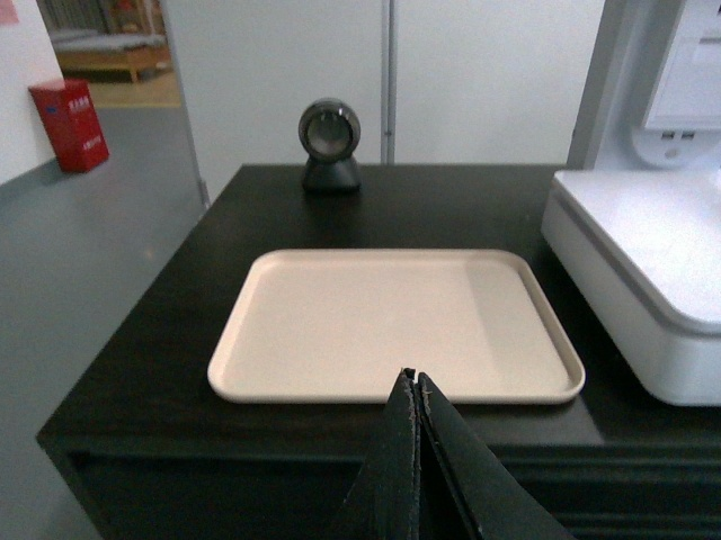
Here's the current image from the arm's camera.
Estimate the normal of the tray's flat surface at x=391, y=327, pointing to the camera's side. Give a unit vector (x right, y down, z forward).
[-0.04, -0.85, -0.53]
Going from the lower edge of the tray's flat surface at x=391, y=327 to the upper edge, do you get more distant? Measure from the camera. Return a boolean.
True
